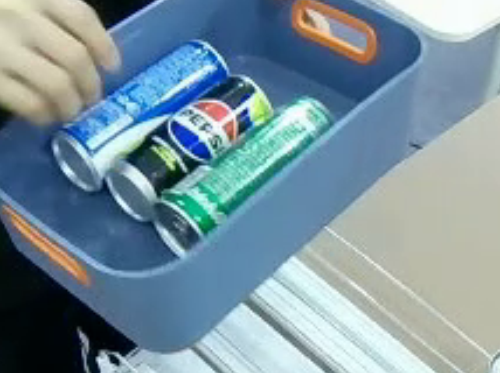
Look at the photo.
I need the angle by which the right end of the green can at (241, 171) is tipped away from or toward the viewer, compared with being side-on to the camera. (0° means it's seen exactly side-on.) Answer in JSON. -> {"direction": "away", "degrees": 29}
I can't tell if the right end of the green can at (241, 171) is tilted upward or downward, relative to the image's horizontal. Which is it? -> up
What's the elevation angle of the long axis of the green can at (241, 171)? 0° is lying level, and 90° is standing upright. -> 1 degree
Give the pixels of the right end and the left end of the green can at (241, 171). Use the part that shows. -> (324, 107) and (160, 236)
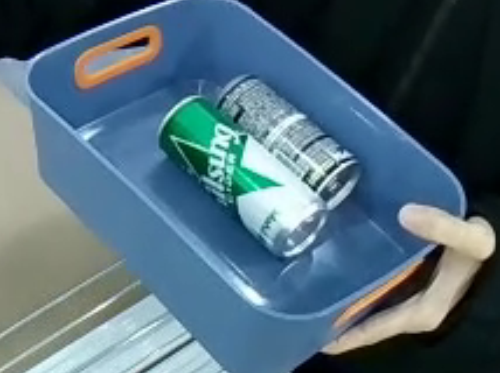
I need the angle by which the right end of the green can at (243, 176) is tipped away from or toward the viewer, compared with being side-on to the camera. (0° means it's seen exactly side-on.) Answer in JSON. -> {"direction": "toward", "degrees": 26}
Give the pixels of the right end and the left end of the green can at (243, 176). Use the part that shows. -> (314, 243) and (171, 111)
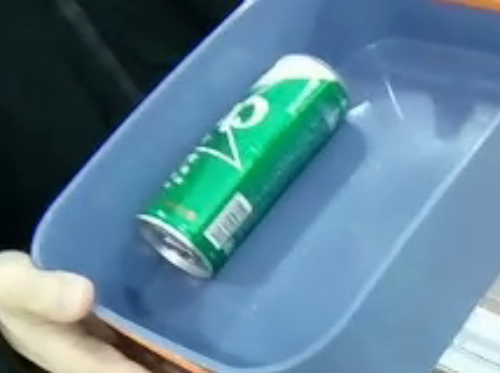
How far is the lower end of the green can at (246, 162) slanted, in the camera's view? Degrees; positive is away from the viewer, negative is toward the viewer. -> -20
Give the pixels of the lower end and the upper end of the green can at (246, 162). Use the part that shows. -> (163, 257) and (334, 71)
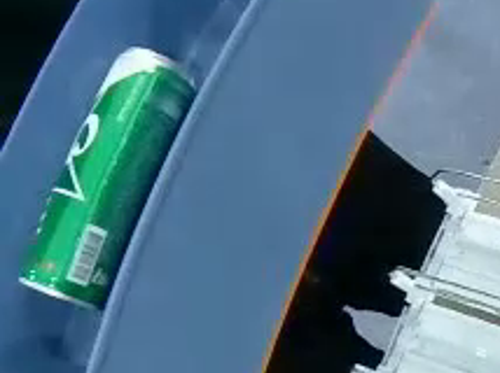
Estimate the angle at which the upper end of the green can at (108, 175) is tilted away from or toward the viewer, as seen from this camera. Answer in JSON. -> {"direction": "away", "degrees": 7}
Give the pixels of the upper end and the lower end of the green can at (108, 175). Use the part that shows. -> (165, 57) and (60, 298)
